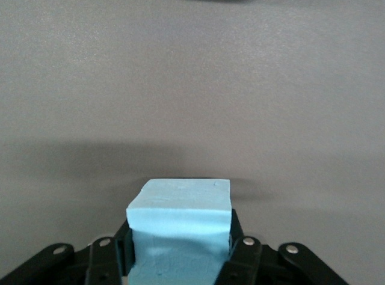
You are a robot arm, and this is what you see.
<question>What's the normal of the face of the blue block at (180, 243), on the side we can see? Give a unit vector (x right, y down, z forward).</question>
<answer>[-0.05, 0.13, -0.99]</answer>
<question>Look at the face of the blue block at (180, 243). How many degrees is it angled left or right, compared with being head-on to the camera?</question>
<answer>7 degrees left</answer>
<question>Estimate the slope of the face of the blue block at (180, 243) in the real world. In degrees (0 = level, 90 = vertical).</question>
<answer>4 degrees</answer>
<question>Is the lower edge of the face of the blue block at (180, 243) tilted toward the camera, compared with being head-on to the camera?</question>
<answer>no</answer>
